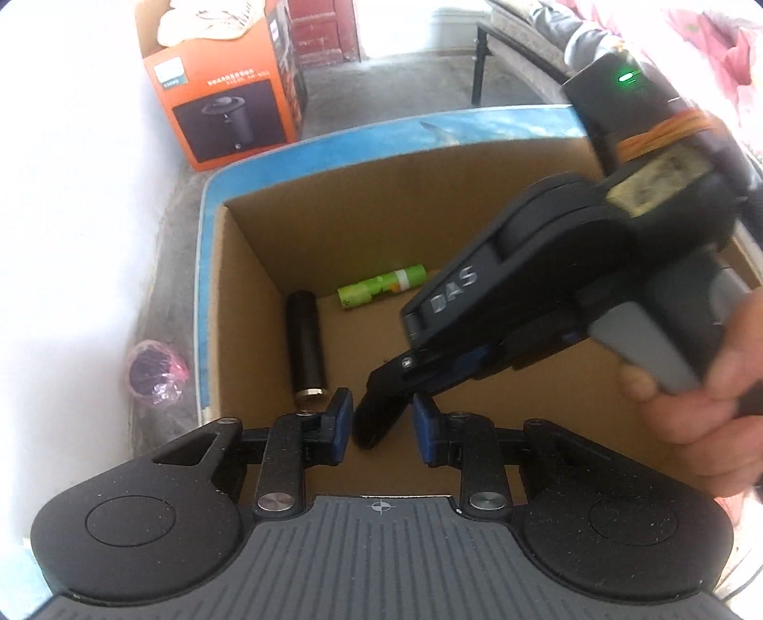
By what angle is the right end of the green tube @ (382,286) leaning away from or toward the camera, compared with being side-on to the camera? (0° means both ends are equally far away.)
8 deg away from the camera.
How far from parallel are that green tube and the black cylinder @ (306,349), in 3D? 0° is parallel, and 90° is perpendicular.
83 deg.
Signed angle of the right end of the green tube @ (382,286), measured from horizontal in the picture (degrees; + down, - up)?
-18
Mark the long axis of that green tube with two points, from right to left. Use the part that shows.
(426,272) and (338,301)
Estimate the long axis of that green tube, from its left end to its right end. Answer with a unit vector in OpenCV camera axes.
[0.94, -0.32, 0.11]
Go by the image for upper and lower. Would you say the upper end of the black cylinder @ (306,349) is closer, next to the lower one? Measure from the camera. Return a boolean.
False
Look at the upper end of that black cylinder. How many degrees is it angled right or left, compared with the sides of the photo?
7 deg left.
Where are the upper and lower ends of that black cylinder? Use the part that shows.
(299,290) and (313,407)
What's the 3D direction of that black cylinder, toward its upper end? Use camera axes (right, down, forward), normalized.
[-0.21, -0.83, 0.51]
